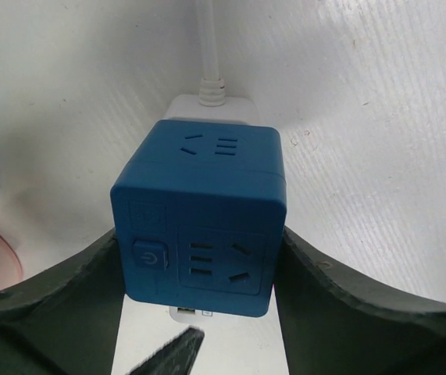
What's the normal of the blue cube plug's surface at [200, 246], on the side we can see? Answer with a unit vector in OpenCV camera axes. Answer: [-0.08, 0.51, -0.85]
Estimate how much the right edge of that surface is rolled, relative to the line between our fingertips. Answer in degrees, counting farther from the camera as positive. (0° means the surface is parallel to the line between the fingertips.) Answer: -7
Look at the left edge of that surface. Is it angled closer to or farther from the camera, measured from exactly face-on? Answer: farther from the camera
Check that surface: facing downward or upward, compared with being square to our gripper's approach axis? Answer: upward
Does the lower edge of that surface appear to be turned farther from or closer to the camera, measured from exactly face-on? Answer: farther from the camera
